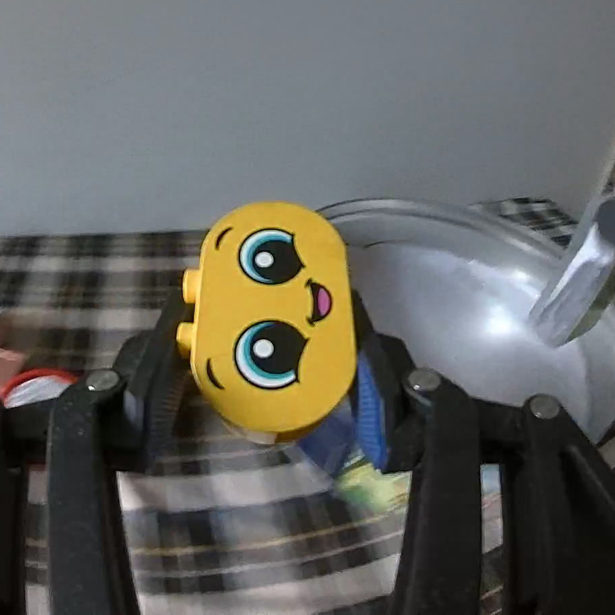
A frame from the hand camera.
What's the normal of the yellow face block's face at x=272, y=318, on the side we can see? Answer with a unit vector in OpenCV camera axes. [0.17, -0.39, -0.90]
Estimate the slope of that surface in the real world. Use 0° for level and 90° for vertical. 25 degrees
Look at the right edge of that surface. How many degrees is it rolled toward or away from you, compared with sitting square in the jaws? 4 degrees away from me
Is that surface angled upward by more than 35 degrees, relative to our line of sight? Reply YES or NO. NO
